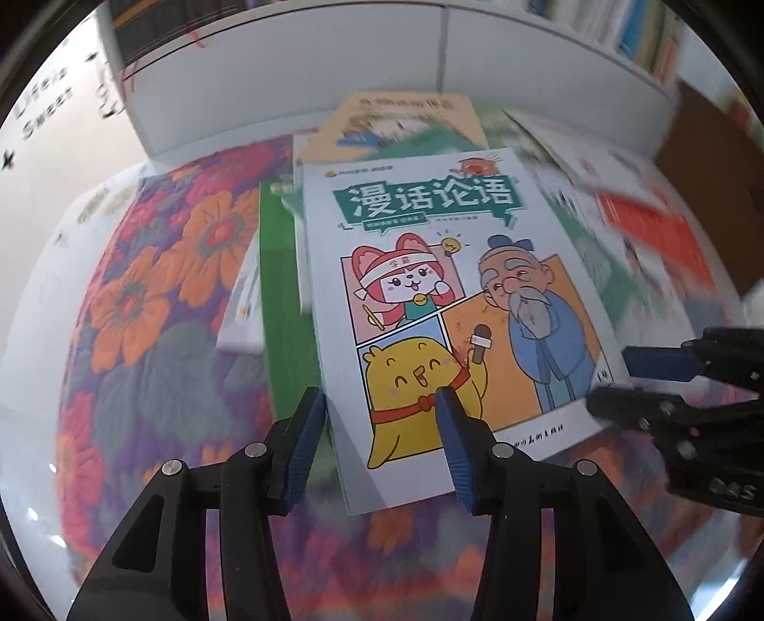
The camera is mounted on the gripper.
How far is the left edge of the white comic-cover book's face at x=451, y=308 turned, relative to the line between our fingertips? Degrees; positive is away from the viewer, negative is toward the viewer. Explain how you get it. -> Normal (right, down, forward): x=-0.01, y=-0.44, z=-0.90
Line between the fingertips: x=1.00, y=0.01, z=0.02
Result: 2
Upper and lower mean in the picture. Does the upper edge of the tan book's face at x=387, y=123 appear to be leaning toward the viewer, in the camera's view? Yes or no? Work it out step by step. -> Normal (right, down, forward): x=-0.04, y=-0.51, z=-0.86
Result: no
